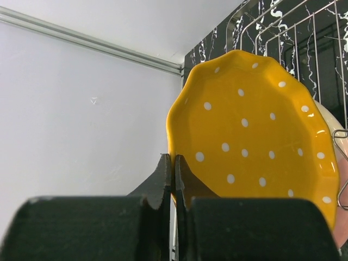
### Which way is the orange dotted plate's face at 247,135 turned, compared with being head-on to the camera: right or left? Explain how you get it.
Normal (right, down, forward): [0.46, -0.20, -0.87]
Result: right

